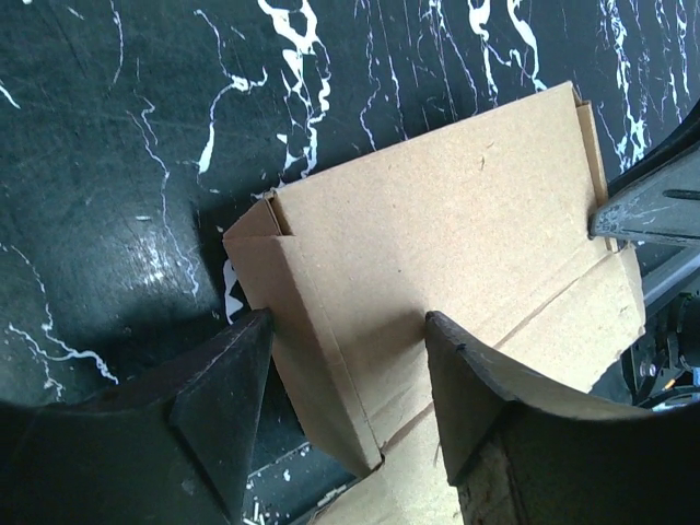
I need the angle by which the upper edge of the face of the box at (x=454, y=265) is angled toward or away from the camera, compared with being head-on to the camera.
1 deg away.
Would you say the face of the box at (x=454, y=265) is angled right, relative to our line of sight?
Yes.
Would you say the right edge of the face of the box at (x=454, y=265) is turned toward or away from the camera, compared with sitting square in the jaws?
Away.
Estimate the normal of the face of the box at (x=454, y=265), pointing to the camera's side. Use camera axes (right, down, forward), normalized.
(0.55, -0.02, -0.83)
